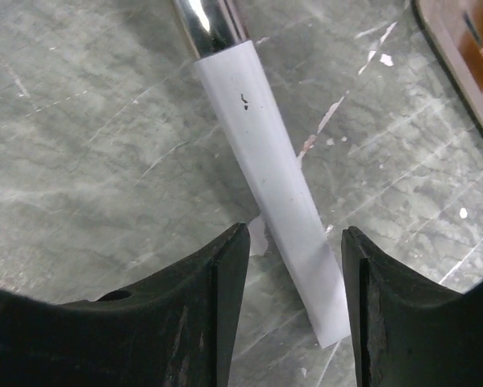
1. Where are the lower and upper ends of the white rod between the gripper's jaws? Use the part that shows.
(342, 339) and (223, 49)
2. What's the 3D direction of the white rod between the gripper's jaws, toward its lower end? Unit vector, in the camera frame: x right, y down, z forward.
(0.39, 0.86, 0.32)
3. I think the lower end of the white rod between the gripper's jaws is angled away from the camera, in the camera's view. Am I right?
Yes
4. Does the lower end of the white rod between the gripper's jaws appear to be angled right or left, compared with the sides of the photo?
Right
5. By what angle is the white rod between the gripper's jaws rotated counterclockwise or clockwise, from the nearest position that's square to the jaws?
Counterclockwise by 21 deg
